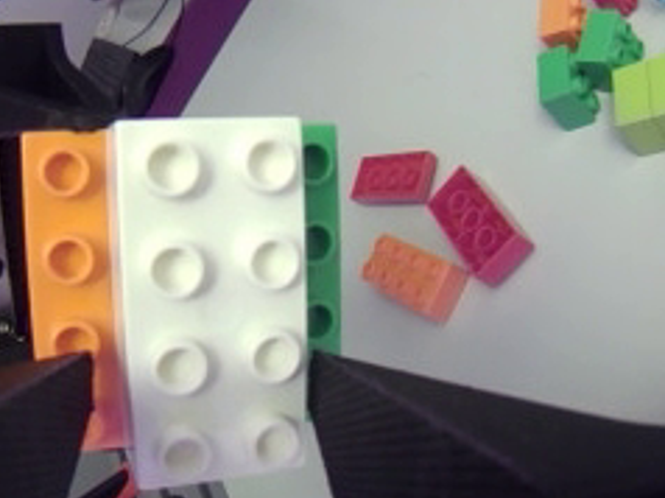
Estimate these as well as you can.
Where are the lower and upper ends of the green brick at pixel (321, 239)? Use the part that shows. (322, 354) and (316, 123)
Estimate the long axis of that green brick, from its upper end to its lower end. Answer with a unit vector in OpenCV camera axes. x=0.03, y=1.00, z=0.06
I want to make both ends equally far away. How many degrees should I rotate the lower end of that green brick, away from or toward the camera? turn it toward the camera by 3 degrees
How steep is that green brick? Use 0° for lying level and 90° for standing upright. 24 degrees
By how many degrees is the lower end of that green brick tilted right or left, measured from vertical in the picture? right by 2 degrees
